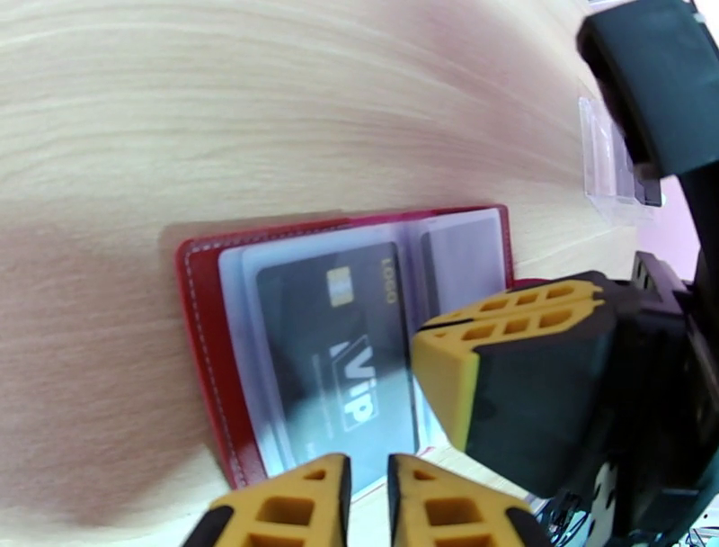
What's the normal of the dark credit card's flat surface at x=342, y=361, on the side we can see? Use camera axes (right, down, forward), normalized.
(0.60, 0.02, -0.80)
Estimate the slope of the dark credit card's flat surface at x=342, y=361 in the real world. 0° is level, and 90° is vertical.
1 degree
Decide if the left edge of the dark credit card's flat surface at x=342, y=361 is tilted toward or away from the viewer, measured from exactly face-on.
toward
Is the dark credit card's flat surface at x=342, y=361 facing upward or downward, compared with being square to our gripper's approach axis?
up
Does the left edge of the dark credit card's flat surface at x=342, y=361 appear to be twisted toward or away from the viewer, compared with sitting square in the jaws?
toward
